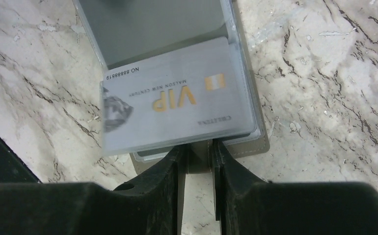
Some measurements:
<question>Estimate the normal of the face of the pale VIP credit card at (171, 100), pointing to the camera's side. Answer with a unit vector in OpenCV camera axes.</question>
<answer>x=-0.32, y=-0.18, z=-0.93</answer>
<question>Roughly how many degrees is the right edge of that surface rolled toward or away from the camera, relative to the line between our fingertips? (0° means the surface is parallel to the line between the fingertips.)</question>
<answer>Toward the camera by 14°</answer>
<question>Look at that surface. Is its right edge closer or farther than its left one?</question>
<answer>Closer</answer>
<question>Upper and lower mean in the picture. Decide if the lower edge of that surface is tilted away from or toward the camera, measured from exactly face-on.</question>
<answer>Toward the camera</answer>
